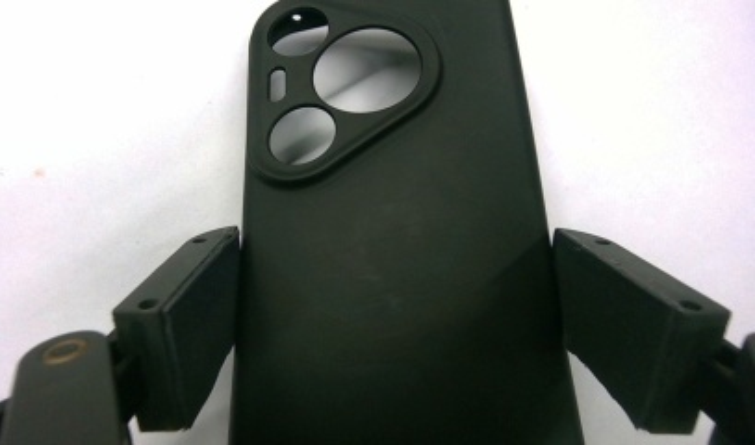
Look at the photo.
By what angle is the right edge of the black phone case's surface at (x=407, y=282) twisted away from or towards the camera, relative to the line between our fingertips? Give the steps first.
Normal (right, down, forward): [0.01, -0.20, -0.98]
Line between the fingertips: [1.00, 0.00, 0.04]
Result: 2° towards

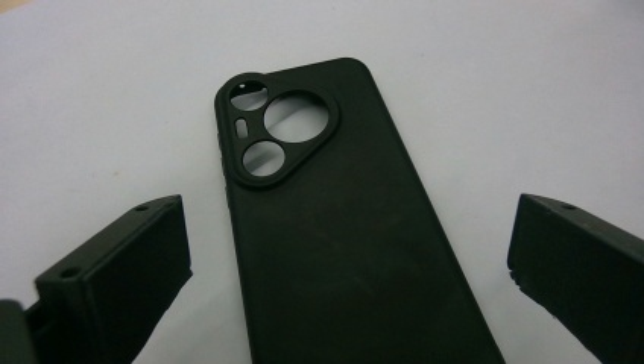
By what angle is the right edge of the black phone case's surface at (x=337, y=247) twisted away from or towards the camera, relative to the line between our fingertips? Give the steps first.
Normal (right, down, forward): [-0.03, -0.47, -0.88]
Line between the fingertips: [1.00, 0.00, 0.00]
Result: 2° towards

